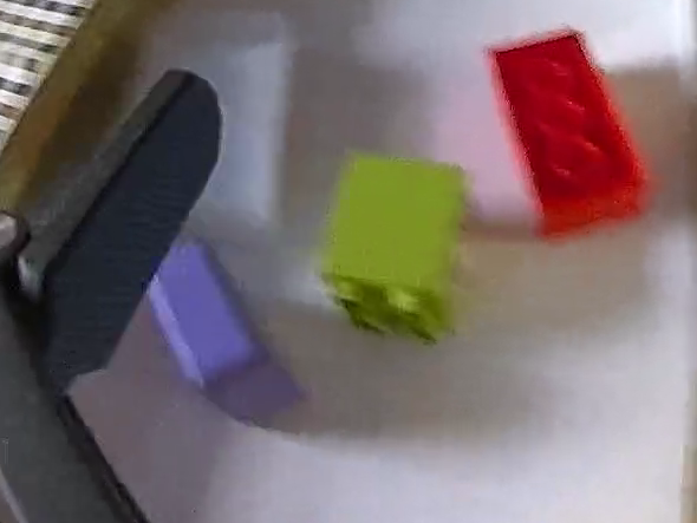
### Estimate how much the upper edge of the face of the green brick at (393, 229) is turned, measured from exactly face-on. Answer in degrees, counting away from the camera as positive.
28

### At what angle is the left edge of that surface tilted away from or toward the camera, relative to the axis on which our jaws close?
away by 1°

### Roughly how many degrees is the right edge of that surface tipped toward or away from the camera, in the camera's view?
toward by 8°

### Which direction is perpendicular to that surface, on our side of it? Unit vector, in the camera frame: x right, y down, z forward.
[-0.17, -0.42, -0.89]

